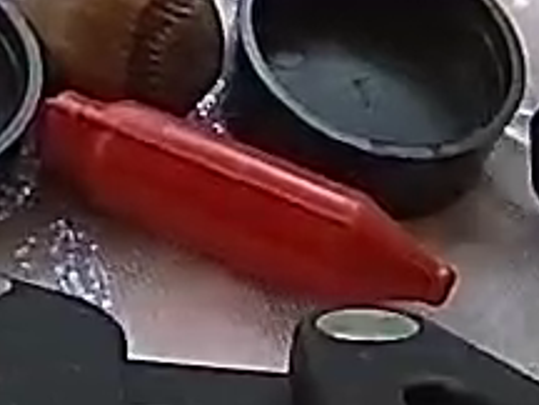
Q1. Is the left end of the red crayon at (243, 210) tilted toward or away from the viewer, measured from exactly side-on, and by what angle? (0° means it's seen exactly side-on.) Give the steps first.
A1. Ends: left (35, 124); right (450, 294)
Axis, right to left (right, down, forward): [-0.92, -0.38, -0.03]
Result: 1° toward the viewer.

